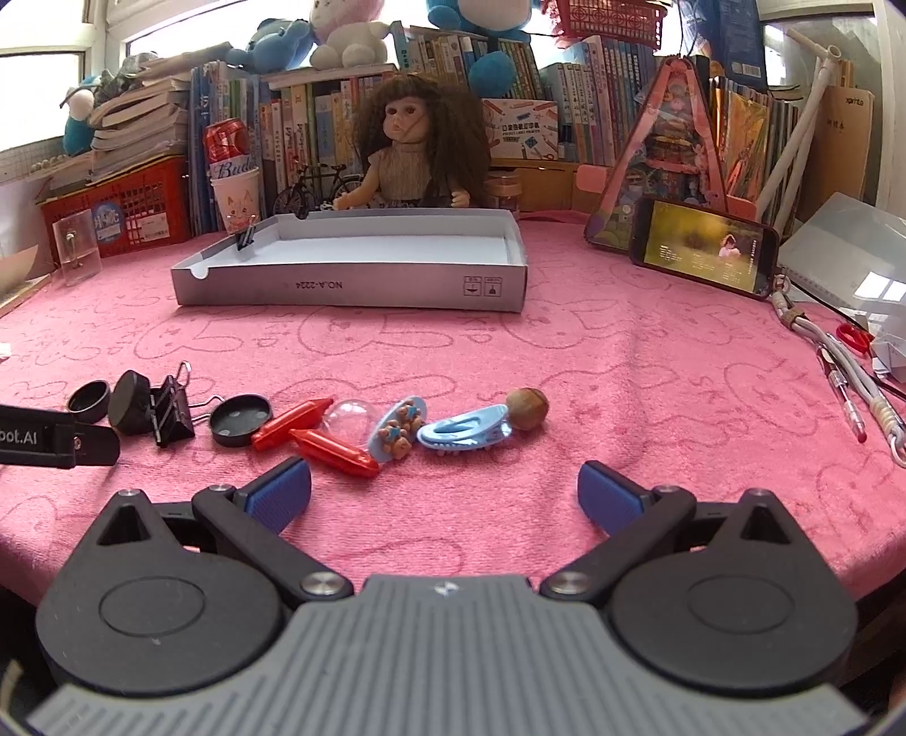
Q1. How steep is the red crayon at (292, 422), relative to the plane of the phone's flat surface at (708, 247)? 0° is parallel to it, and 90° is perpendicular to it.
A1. 71 degrees

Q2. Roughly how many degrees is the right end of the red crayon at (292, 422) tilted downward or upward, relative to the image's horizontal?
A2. 29 degrees up

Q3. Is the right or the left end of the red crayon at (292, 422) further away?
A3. right

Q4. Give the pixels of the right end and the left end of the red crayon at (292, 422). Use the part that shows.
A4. (333, 399) and (251, 444)

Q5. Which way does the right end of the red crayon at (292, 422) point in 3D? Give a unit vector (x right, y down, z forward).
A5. x=0.62, y=-0.39, z=0.68

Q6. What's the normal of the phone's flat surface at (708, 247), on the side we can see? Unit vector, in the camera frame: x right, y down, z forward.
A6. x=-0.53, y=0.12, z=-0.84

